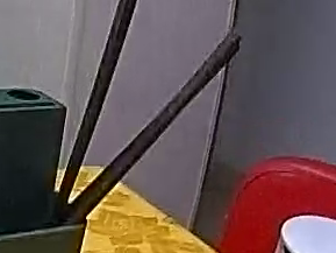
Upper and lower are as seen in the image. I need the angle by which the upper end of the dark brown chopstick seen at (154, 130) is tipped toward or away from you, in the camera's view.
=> 0°
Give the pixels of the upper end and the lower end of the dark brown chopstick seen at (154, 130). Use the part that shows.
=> (239, 36) and (66, 221)
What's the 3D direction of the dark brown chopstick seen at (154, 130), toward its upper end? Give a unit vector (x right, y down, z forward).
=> (0.70, -0.72, 0.02)
